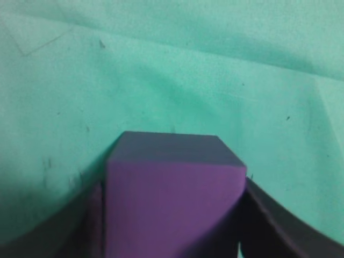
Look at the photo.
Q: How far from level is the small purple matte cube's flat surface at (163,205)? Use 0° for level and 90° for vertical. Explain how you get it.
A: Normal (right, down, forward): x=0.04, y=0.16, z=-0.99
Up: x=0.09, y=0.19, z=-0.98
Result: 3°
